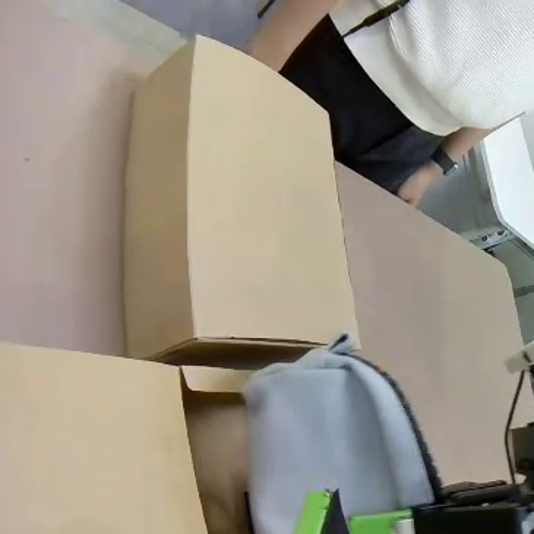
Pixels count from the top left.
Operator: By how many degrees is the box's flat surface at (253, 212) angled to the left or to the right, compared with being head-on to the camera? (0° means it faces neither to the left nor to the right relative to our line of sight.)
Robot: 47 deg right
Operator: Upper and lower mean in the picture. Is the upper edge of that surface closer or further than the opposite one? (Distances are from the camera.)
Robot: further
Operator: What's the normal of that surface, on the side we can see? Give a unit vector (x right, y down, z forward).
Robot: [0.70, -0.29, -0.65]
